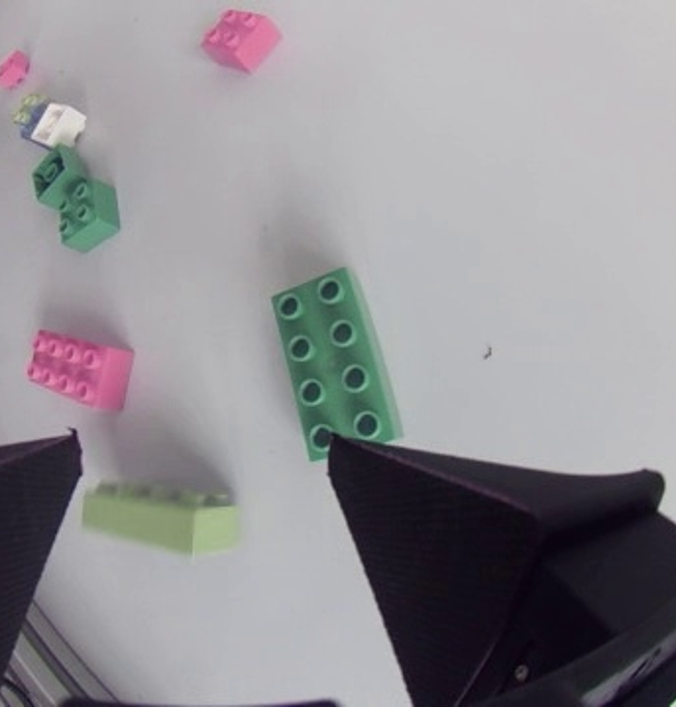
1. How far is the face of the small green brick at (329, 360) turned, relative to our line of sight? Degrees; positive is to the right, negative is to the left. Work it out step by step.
Normal (right, down, forward): (-0.30, -0.14, -0.95)
Result: -18
